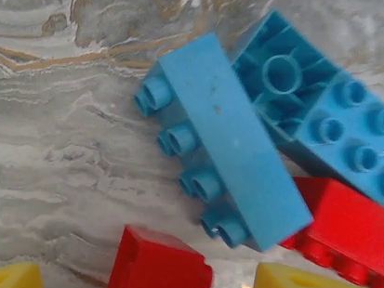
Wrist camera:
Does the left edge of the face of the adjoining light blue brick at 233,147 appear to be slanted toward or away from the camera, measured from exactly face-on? toward the camera
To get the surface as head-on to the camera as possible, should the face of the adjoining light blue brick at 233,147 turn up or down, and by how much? turn it 2° down
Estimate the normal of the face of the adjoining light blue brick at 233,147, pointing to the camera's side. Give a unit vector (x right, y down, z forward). (0.27, -0.04, -0.96)
